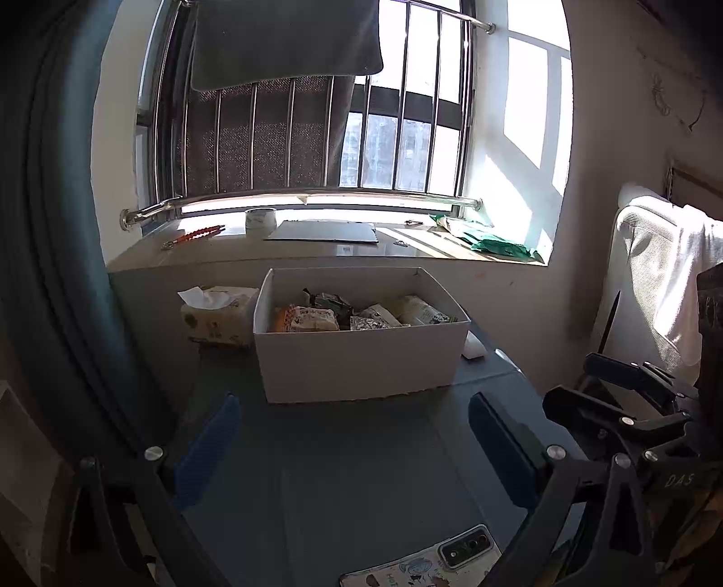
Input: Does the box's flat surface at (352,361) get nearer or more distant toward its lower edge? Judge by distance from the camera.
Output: More distant.
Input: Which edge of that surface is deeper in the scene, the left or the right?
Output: Right.
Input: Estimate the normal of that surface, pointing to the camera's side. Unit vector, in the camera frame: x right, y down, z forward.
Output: [0.21, 0.44, -0.88]
